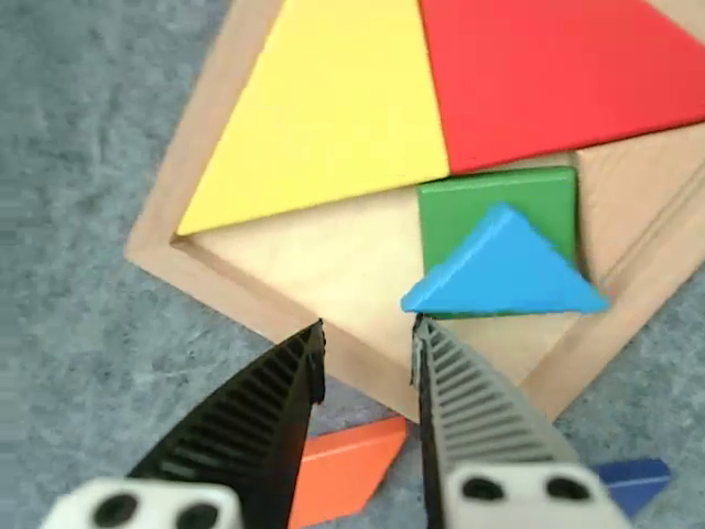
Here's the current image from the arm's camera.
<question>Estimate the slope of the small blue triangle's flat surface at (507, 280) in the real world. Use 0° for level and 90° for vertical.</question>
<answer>6 degrees</answer>
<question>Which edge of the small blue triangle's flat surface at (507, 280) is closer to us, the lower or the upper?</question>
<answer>upper</answer>
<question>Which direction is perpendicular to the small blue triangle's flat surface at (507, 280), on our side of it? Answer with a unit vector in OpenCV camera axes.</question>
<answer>[-0.05, 0.44, -0.89]</answer>
